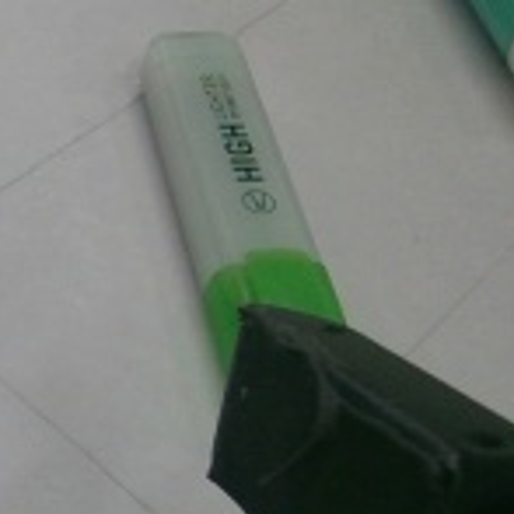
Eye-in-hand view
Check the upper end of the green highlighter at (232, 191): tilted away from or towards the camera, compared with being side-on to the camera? Away.
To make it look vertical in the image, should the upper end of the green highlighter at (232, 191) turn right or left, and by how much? Turn it right by 18°.
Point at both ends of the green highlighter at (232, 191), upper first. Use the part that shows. (178, 26) and (282, 348)
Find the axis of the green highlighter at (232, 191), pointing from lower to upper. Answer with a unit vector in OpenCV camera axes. (-0.26, -0.76, 0.60)
